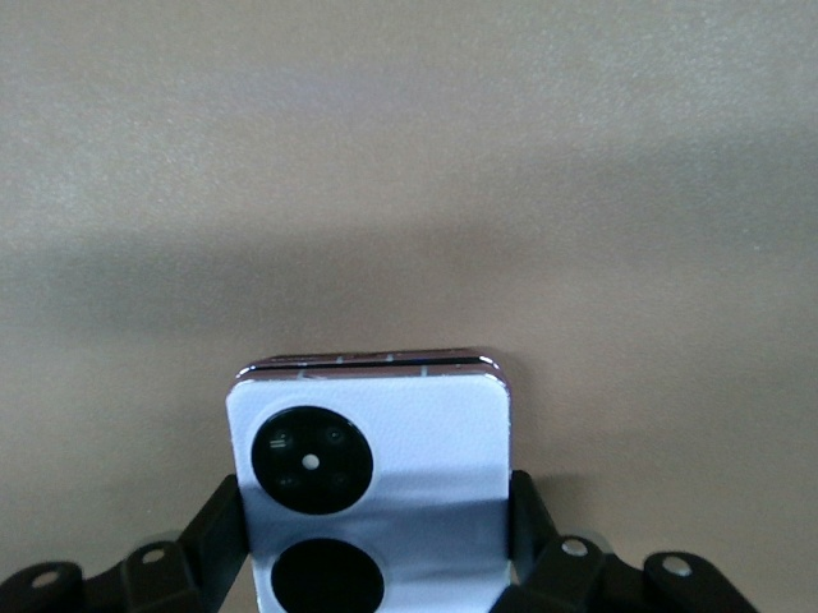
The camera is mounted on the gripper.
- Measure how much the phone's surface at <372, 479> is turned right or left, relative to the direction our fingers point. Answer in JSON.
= {"direction": "left", "degrees": 2}
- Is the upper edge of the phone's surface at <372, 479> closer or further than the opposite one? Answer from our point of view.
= closer
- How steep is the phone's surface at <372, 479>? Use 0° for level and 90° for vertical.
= 2°
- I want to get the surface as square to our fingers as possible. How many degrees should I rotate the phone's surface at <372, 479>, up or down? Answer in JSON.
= {"turn": "up", "degrees": 6}
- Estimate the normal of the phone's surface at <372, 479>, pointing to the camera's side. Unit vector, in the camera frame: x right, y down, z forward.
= x=-0.03, y=0.22, z=-0.98
